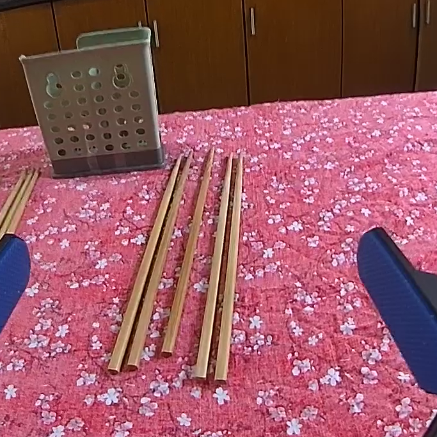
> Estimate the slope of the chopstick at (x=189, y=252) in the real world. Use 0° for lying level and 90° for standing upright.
0 degrees
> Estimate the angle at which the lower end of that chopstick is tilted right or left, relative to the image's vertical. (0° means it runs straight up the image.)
left by 13 degrees
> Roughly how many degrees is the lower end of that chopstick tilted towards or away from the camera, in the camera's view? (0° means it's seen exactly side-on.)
towards by 48 degrees
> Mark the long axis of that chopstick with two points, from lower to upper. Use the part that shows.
(x=165, y=356) and (x=212, y=147)
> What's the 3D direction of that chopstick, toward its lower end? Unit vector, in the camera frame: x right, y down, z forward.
[-0.09, 0.64, -0.76]
